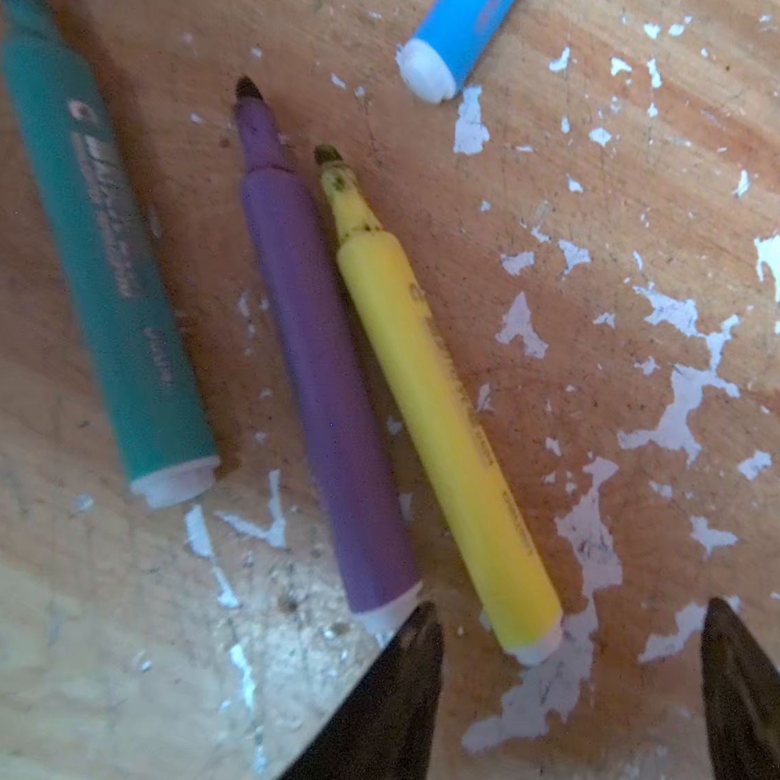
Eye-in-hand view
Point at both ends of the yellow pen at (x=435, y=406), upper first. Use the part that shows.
(x=323, y=145) and (x=544, y=659)
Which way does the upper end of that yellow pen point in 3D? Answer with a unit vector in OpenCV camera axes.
[-0.39, -0.91, 0.16]
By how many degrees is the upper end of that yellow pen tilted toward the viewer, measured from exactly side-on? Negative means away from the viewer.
-7
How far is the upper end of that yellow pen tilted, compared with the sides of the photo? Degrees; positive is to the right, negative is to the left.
-23
